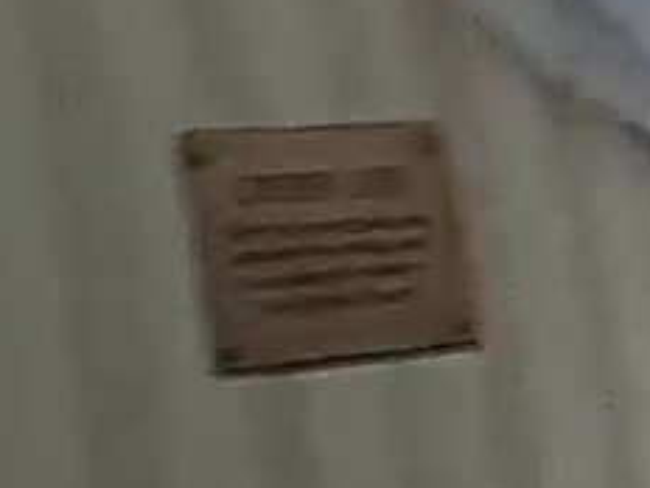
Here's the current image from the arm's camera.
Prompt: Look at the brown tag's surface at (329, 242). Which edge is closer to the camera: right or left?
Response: Left.

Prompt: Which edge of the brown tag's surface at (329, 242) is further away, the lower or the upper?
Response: Upper.

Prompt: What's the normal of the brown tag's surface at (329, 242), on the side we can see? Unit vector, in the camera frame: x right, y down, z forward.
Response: x=0.56, y=-0.28, z=-0.78

